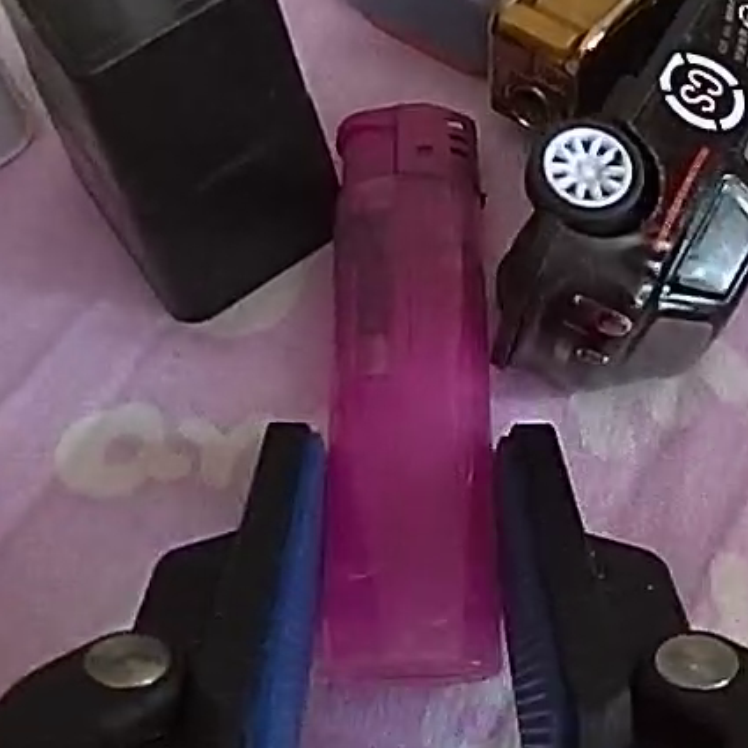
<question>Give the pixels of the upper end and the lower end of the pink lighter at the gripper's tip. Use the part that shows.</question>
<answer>x=410, y=104 and x=404, y=683</answer>
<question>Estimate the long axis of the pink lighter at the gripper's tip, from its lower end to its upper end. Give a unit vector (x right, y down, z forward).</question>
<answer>(0.02, -0.88, 0.48)</answer>
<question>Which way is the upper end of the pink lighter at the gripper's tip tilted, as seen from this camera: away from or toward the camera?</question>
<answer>away from the camera</answer>
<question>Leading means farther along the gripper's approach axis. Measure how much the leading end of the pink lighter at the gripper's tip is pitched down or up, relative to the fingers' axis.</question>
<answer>up by 36 degrees</answer>
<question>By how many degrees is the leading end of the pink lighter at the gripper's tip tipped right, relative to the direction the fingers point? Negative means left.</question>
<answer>1</answer>
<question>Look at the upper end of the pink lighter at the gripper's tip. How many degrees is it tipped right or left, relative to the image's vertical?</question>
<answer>right by 1 degree</answer>
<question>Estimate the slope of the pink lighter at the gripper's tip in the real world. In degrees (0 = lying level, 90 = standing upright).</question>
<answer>1 degree</answer>
